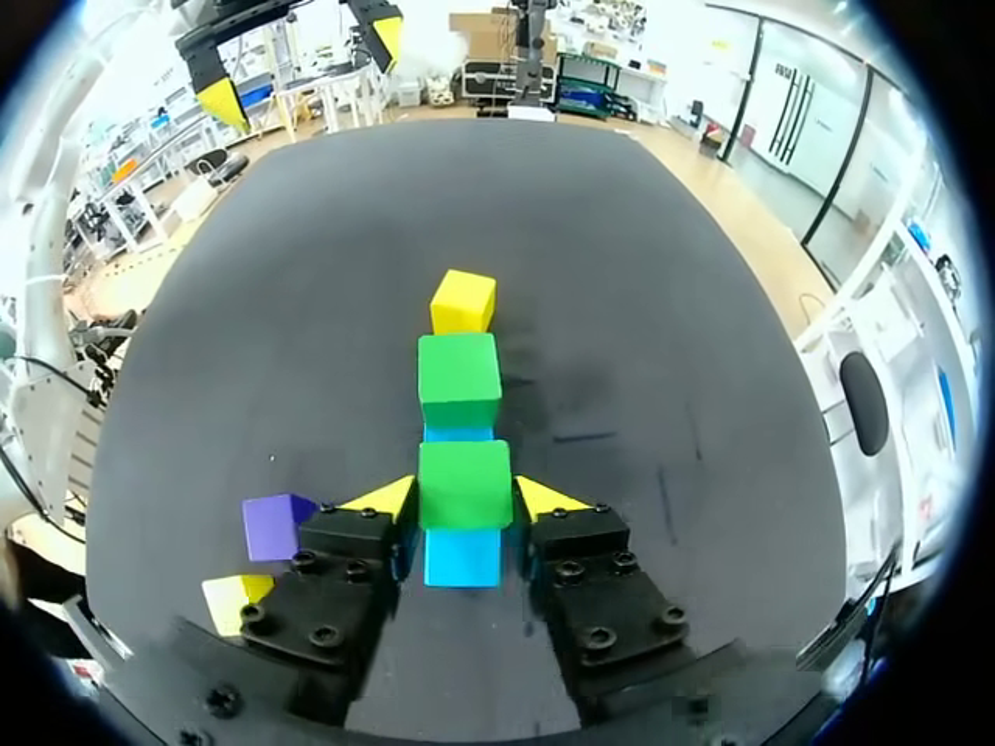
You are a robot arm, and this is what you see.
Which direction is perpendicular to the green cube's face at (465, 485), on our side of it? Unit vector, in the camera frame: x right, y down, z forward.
(0.09, -0.51, -0.86)

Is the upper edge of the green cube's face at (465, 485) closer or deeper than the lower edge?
deeper

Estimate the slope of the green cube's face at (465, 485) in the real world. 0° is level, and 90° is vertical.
2 degrees

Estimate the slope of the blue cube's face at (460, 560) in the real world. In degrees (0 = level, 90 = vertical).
1 degree

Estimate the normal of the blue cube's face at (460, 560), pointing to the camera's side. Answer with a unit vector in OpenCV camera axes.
(0.08, -0.47, -0.88)

